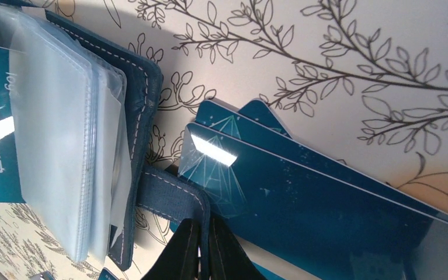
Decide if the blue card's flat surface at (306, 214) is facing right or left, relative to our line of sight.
left
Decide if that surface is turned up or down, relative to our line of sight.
down
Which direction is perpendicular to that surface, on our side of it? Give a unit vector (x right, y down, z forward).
[-0.36, 0.35, -0.86]
